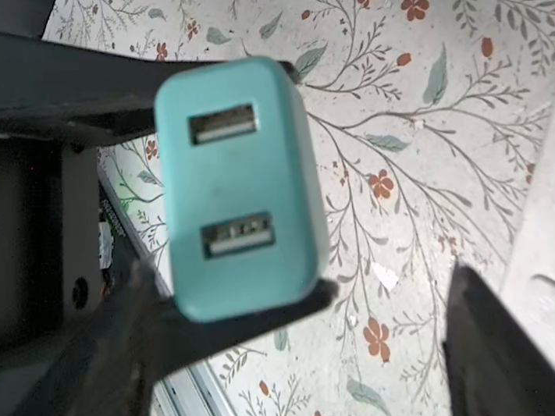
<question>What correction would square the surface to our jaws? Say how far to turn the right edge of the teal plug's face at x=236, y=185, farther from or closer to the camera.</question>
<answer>Turn it farther from the camera by 5 degrees.</answer>
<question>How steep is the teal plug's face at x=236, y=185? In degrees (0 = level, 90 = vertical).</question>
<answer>38 degrees.</answer>
